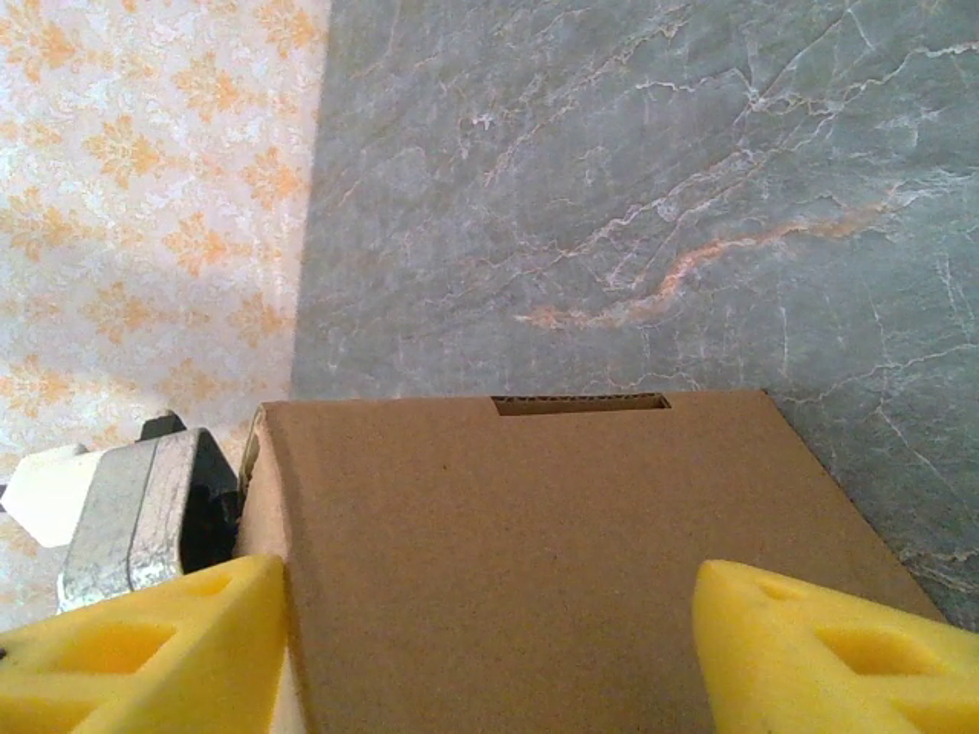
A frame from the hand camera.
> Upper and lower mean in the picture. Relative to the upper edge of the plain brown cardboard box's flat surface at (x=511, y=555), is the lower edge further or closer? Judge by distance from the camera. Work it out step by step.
Normal (right, down, forward): (0.37, -0.69, -0.62)
Result: closer
